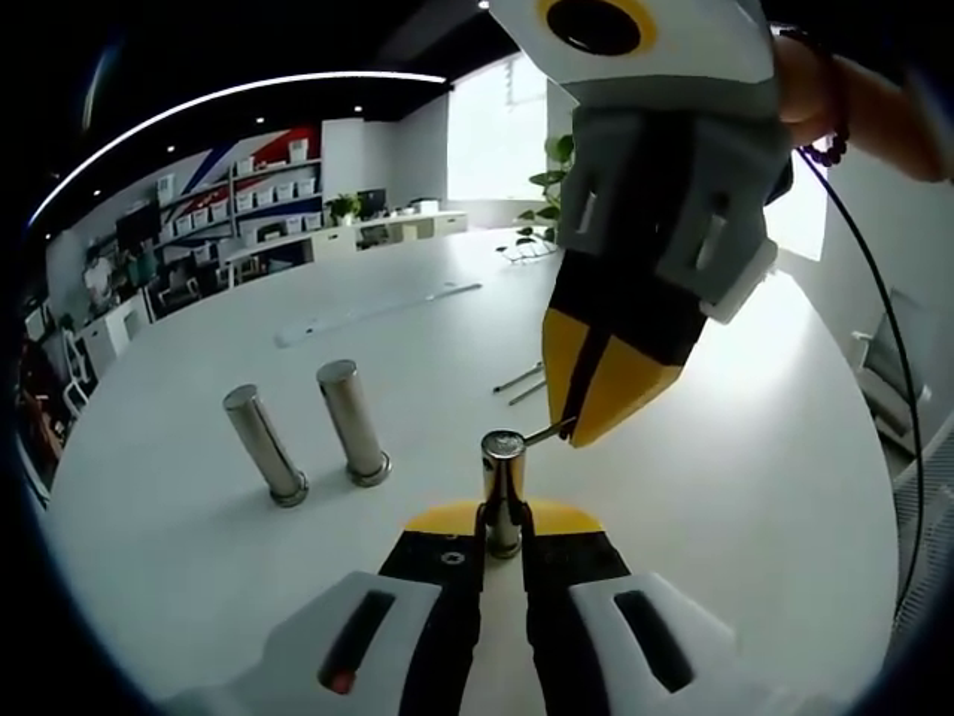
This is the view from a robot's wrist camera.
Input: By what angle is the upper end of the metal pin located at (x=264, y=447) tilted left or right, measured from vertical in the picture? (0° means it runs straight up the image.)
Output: Left by 29°.
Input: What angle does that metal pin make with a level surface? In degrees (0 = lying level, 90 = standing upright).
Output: 89°.
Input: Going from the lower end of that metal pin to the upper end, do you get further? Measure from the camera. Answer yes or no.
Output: No.
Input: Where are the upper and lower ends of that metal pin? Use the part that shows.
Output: (x=236, y=388) and (x=298, y=503)
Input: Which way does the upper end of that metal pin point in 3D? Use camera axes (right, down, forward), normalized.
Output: (-0.04, -0.88, -0.47)
